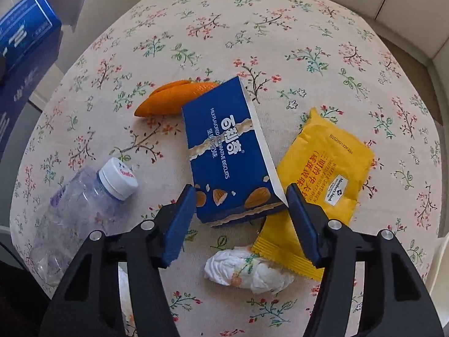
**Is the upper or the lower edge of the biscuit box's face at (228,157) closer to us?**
the lower edge

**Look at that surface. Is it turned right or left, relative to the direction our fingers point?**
left

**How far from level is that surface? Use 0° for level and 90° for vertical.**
24°

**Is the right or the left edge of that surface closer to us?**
the right edge

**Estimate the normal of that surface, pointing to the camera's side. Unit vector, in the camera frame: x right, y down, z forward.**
[-0.48, -0.20, -0.86]

